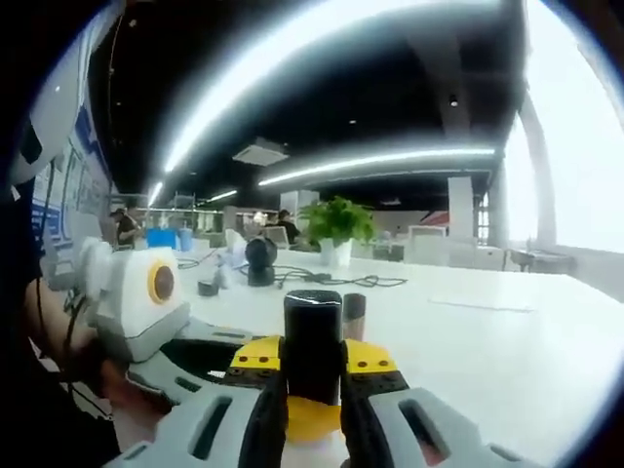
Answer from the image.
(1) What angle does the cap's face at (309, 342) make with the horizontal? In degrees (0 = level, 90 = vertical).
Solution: 81°
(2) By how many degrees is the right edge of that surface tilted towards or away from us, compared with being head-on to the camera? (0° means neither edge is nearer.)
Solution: 3° towards
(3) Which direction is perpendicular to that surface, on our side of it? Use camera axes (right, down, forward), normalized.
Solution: x=-0.03, y=-0.13, z=-0.99
